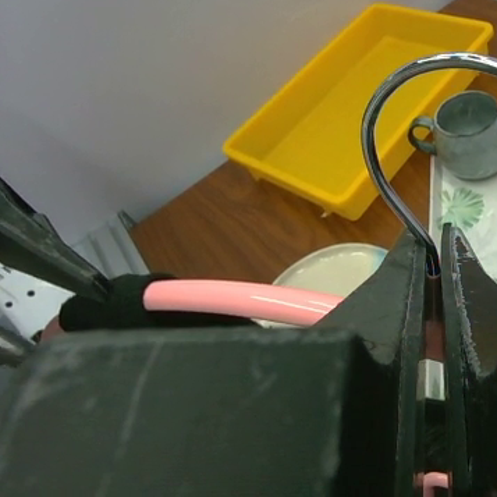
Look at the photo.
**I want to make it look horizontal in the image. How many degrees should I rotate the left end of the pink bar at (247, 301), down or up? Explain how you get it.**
Ends: left (145, 290); right (341, 311)
Result: Turn it down by 6 degrees.

